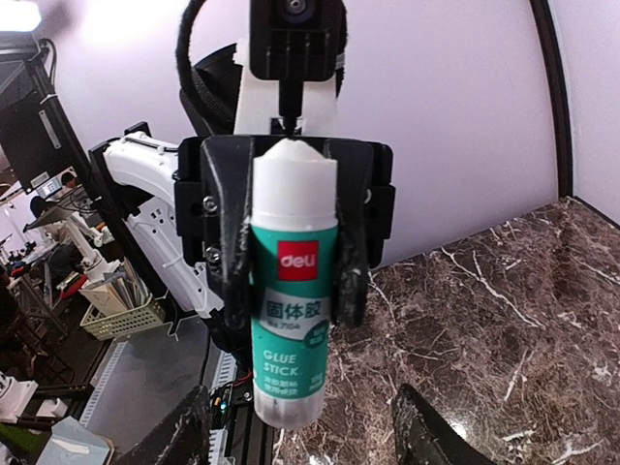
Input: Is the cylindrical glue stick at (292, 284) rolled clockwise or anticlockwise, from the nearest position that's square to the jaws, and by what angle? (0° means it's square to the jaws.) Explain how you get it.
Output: Ends: upper (298, 140); lower (288, 428)
Axis, lower to upper (right, down, forward): [0.04, -0.96, -0.26]
Fingers: [-0.02, -0.43, 0.90]
Result: 3 degrees clockwise
